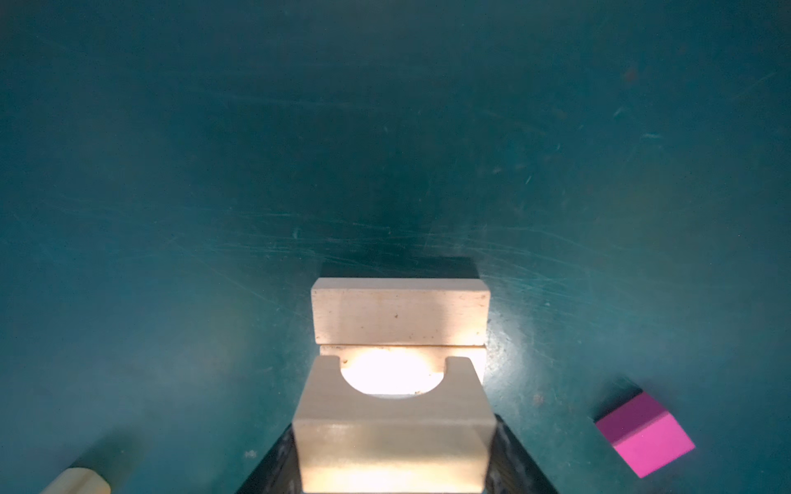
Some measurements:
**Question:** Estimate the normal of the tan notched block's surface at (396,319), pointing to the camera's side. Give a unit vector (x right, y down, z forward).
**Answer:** x=0.01, y=0.20, z=-0.98

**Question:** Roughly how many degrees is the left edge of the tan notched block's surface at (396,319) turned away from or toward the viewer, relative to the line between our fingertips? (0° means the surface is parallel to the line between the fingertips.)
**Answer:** away by 1°

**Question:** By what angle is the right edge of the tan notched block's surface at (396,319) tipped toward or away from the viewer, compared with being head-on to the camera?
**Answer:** away by 1°

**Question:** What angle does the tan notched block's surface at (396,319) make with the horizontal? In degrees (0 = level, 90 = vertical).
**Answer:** 2°

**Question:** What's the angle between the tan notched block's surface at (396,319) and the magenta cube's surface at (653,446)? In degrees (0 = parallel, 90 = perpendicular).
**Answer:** 1°

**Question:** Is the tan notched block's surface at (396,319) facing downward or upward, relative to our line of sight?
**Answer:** down

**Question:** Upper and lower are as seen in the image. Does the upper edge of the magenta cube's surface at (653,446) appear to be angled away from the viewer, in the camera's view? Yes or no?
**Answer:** no

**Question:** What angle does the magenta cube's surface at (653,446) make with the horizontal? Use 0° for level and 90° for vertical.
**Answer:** 3°

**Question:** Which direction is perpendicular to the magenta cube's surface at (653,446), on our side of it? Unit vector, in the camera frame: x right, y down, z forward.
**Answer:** x=0.01, y=0.18, z=-0.98

